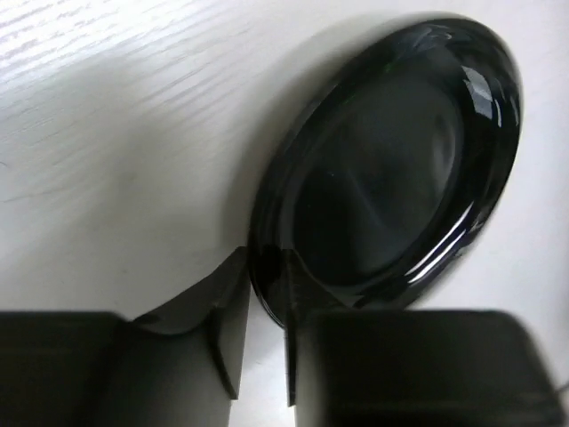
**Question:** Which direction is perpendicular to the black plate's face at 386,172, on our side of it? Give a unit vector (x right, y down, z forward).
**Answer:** x=0.43, y=0.37, z=-0.82

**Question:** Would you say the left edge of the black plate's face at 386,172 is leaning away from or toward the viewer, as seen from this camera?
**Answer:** toward the viewer

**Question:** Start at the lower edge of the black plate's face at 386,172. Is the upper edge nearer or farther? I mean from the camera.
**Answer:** nearer

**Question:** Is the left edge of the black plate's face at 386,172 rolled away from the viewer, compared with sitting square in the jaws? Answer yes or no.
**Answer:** no

